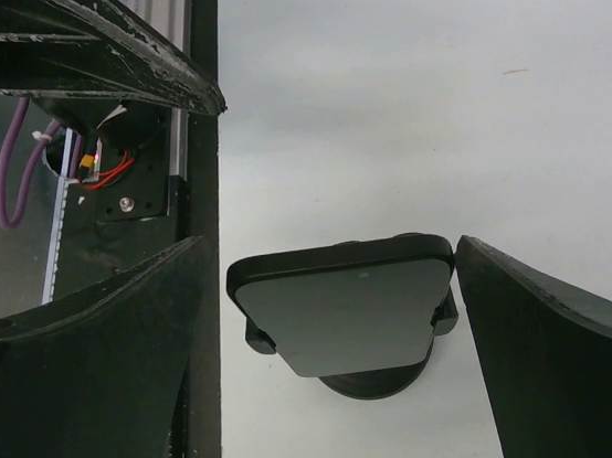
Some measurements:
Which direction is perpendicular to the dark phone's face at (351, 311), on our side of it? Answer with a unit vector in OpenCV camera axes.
(0.09, 0.85, -0.51)

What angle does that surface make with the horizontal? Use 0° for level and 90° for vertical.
76°.

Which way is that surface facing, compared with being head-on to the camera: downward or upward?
Down.

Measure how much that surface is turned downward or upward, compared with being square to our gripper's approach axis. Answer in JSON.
{"direction": "down", "degrees": 4}

